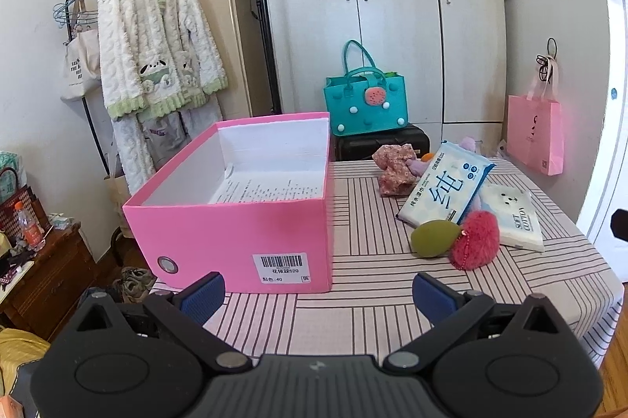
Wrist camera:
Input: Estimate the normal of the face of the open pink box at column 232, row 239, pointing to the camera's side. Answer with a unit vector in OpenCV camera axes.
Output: [-0.06, 0.55, -0.83]
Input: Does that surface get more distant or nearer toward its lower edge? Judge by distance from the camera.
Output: more distant
